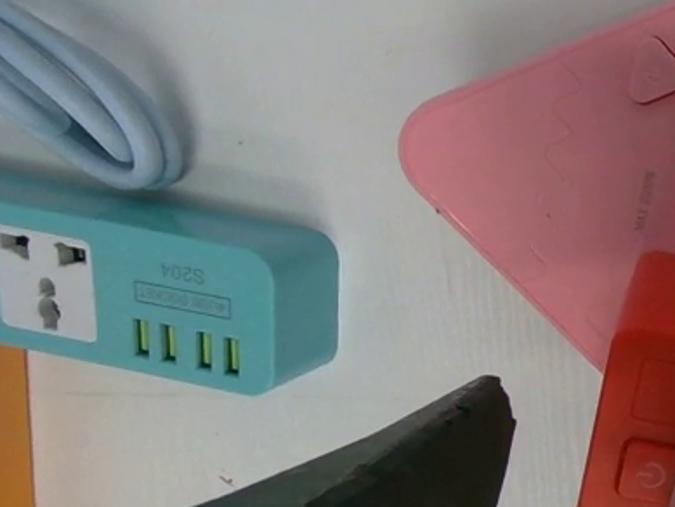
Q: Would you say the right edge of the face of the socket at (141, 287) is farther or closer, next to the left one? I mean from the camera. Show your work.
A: Normal (right, down, forward): x=-0.56, y=0.17, z=-0.81
Result: closer
